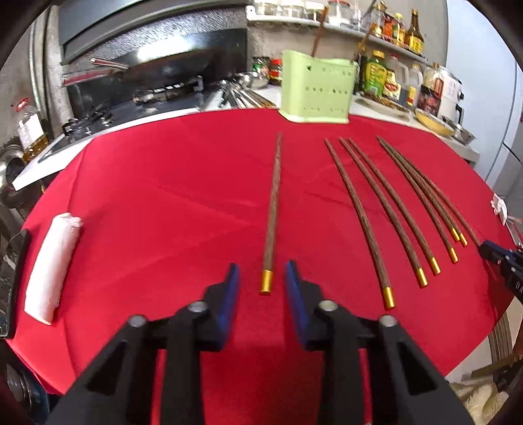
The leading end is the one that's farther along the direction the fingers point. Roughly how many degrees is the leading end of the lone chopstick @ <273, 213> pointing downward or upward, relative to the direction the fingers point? upward by 32°
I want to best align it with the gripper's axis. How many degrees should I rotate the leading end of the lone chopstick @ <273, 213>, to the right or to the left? turn it to the left by 8°
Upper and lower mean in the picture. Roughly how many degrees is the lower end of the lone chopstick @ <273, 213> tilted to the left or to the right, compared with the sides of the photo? to the left by 5°
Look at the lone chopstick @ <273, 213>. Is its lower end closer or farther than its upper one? closer
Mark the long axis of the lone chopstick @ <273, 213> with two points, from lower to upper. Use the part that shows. <264, 294> and <280, 132>
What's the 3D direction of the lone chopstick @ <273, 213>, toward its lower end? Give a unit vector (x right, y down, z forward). x=-0.11, y=0.70, z=-0.71
